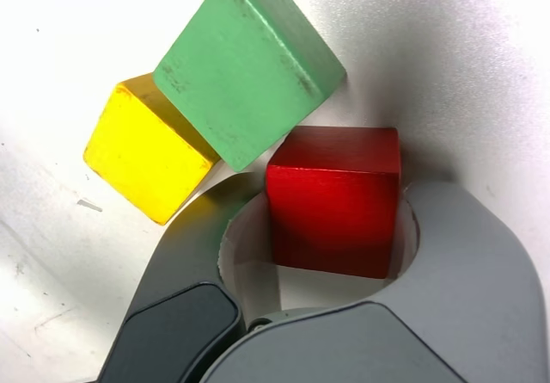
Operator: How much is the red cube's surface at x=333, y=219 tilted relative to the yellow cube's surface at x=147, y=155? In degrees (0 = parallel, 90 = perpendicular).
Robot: 4 deg
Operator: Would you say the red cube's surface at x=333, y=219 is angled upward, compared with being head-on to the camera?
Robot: no
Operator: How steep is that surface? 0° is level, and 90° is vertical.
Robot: 4 deg
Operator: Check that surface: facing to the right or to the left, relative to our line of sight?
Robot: left
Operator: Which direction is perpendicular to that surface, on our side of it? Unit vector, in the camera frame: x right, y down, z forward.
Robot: x=-0.27, y=0.40, z=-0.87
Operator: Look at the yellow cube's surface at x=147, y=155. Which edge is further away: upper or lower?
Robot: lower
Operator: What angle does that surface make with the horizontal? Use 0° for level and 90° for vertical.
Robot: 1 deg
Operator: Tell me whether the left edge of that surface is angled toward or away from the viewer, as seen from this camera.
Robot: away
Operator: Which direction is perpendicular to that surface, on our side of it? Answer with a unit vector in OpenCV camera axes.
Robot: x=-0.28, y=0.46, z=-0.84
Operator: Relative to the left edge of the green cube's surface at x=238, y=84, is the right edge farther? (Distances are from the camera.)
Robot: no
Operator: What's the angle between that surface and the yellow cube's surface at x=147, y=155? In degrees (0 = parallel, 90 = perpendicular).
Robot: 0 deg
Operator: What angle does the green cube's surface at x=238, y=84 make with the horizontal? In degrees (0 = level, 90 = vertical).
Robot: 1 deg
